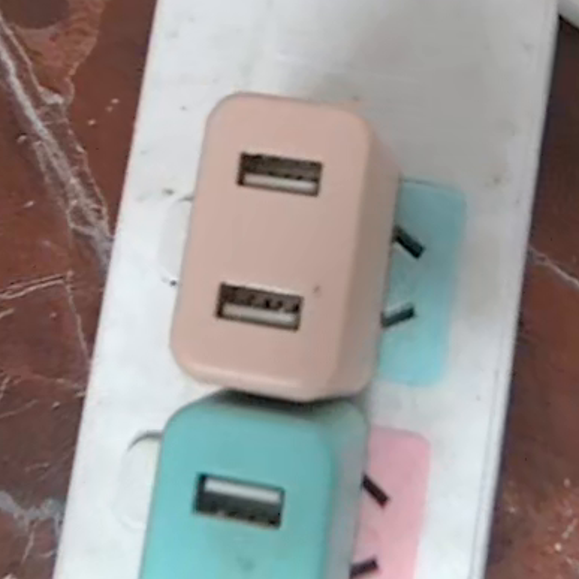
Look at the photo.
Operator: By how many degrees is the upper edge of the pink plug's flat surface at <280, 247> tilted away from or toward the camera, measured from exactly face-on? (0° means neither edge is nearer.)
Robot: 5 degrees away from the camera
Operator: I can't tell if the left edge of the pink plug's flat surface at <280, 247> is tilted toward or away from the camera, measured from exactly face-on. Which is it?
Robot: away from the camera
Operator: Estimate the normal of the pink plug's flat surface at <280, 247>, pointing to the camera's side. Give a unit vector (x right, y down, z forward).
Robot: (-0.19, -0.04, -0.98)
